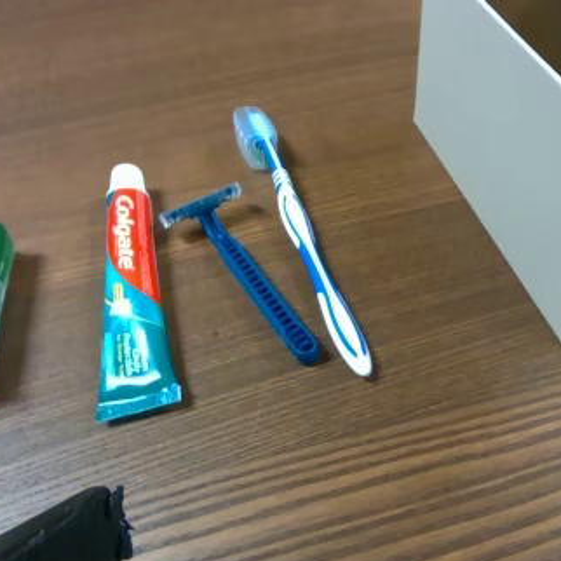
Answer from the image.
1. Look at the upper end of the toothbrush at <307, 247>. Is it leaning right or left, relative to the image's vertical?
Left
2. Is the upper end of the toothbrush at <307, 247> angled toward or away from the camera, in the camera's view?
Away from the camera
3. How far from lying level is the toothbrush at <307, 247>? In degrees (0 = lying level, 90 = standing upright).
3°
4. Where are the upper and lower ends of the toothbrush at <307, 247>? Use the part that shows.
<243, 106> and <367, 377>
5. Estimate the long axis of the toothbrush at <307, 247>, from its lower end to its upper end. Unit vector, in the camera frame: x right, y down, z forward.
(-0.29, -0.74, 0.60)
